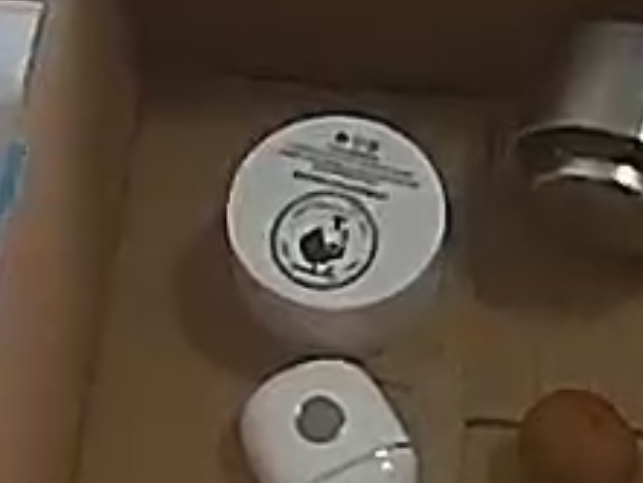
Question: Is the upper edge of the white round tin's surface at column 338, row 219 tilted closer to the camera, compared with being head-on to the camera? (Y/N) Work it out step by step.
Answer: Normal (right, down, forward): (-0.02, -0.44, -0.90)
Result: N

